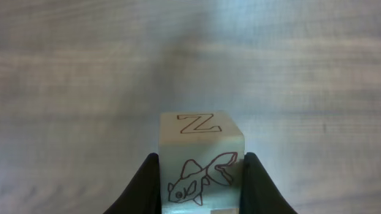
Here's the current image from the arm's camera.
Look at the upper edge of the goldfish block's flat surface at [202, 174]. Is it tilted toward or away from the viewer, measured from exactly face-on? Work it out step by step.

Normal (right, down, forward): (0.06, 0.31, -0.95)
Result: toward

